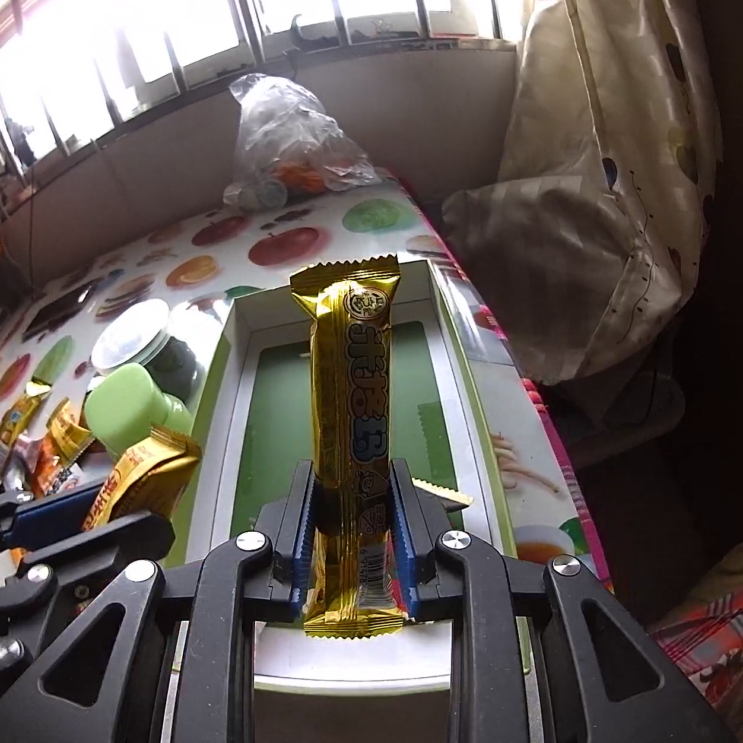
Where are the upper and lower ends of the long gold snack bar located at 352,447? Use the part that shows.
353,256 and 350,637
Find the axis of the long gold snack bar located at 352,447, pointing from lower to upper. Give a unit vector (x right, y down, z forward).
[0.00, -1.00, 0.08]
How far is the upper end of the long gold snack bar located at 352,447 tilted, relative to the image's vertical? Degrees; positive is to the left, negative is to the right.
0
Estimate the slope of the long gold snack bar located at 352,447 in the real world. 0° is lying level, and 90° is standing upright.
37°
